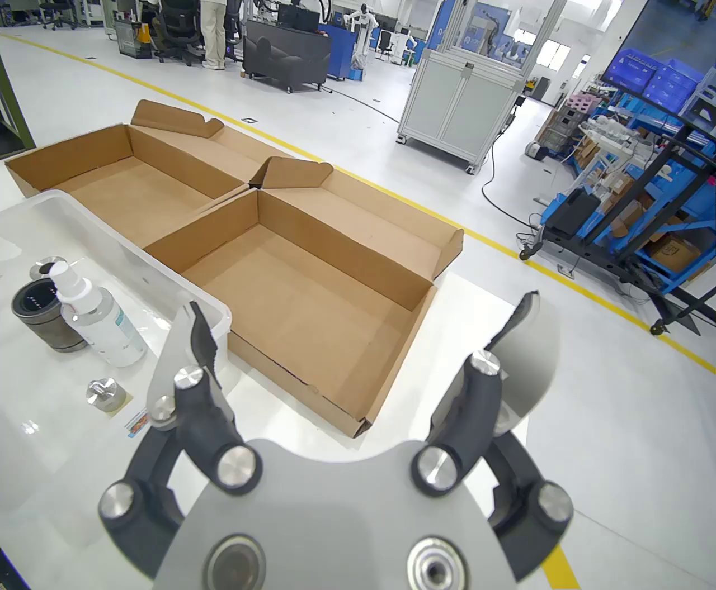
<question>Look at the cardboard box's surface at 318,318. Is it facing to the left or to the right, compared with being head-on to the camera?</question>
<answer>right</answer>
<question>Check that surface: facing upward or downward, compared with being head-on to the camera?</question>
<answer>up</answer>
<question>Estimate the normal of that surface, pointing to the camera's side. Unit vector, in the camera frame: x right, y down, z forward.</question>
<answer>[0.23, -0.62, -0.75]</answer>
